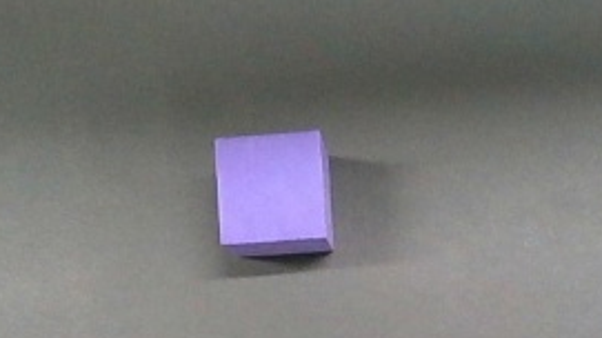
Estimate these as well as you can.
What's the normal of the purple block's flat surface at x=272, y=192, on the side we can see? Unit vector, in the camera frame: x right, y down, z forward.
x=-0.08, y=-0.23, z=-0.97
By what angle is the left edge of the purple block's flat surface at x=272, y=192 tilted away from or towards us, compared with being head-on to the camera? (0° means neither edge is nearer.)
Away by 6°.
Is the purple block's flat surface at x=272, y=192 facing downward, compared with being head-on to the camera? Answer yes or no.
No.
